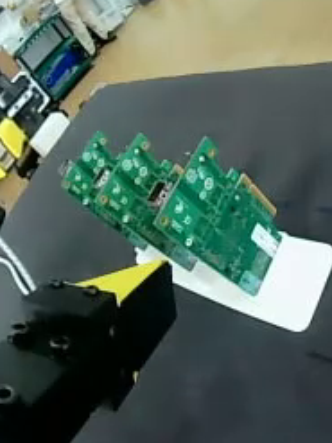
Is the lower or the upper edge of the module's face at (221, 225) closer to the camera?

upper

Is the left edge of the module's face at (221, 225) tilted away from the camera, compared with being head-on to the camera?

no

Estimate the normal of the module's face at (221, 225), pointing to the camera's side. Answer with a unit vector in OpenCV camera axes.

(0.60, 0.18, -0.78)

